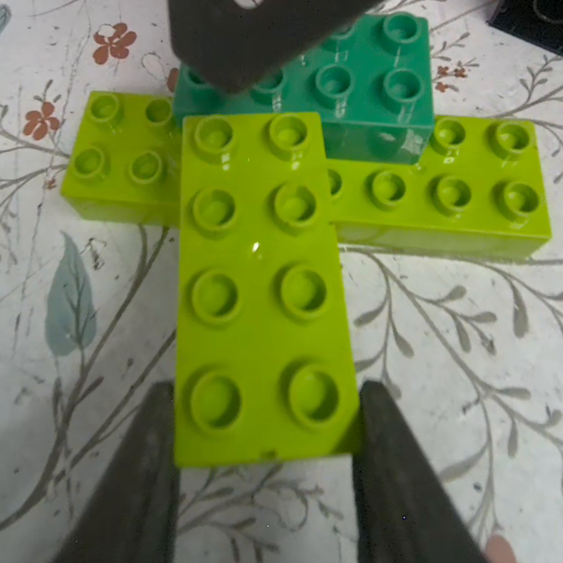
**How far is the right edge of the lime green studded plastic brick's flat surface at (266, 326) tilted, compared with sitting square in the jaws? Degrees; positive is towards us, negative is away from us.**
0

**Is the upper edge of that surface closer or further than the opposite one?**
further

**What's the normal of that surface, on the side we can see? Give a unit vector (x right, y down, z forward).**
[0.01, -0.28, -0.96]

